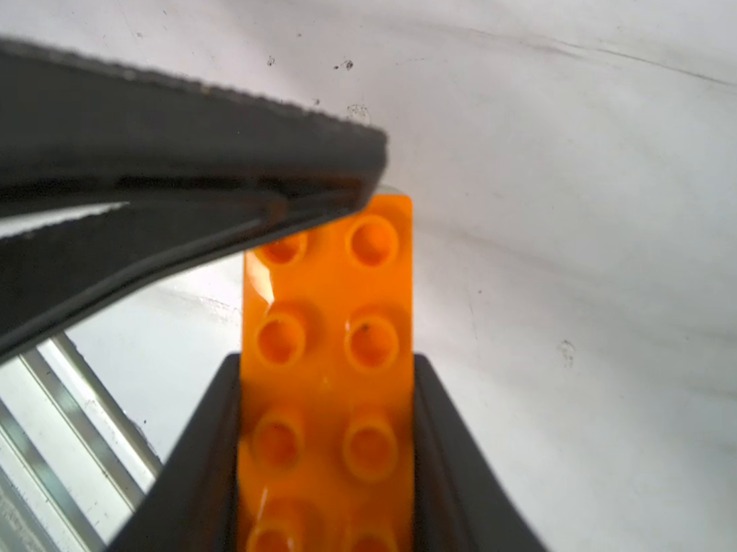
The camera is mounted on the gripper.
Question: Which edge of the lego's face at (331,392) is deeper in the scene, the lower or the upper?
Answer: lower

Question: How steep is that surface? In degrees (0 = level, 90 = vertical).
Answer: 7°

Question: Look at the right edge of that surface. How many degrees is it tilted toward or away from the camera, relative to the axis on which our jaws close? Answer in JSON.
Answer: {"direction": "none", "degrees": 0}

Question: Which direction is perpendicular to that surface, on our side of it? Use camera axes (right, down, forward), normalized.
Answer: x=0.09, y=0.10, z=-0.99

